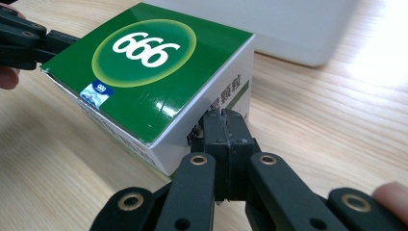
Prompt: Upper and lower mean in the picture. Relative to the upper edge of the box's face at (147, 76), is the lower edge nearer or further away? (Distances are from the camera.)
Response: nearer

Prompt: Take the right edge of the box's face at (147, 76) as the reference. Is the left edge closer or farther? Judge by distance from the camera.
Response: farther

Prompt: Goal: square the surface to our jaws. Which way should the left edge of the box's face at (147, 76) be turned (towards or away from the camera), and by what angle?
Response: turn it 6 degrees towards the camera

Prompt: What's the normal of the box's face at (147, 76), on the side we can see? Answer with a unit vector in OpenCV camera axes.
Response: (-0.10, -0.55, -0.83)

